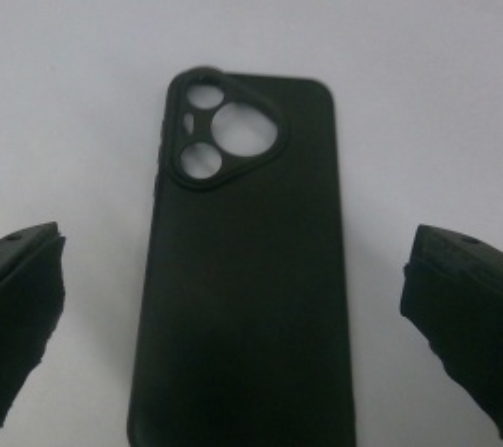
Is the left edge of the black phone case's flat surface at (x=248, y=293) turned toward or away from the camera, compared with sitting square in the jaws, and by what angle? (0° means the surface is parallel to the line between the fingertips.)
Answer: 1° away
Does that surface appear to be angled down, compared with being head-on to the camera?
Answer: No
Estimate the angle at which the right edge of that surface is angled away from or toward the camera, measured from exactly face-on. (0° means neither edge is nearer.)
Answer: 8° away
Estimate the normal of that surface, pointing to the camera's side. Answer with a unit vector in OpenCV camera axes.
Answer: (0.14, -0.36, -0.92)
